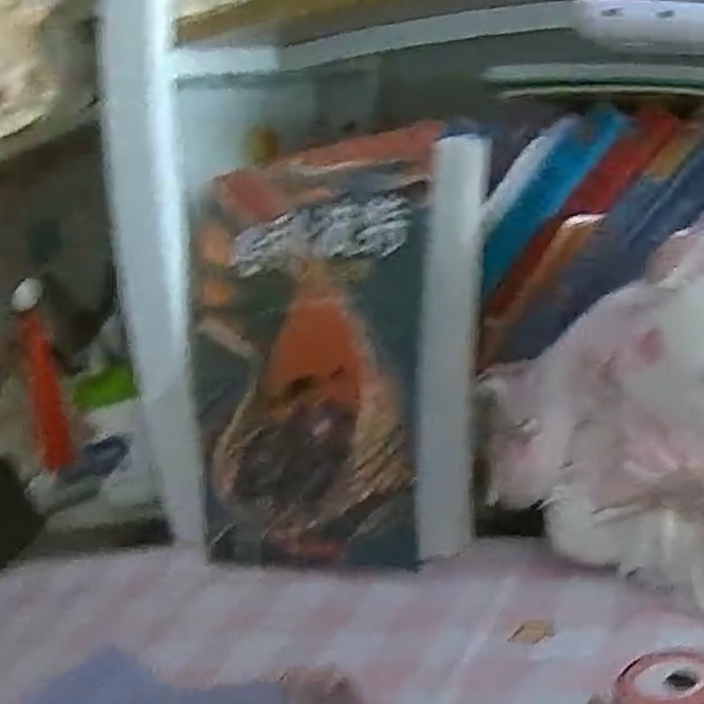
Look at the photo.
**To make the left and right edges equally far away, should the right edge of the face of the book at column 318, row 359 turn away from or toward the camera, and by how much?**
Turn it 42 degrees away from the camera.

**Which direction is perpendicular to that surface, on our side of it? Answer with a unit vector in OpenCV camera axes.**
(-0.64, 0.00, -0.77)

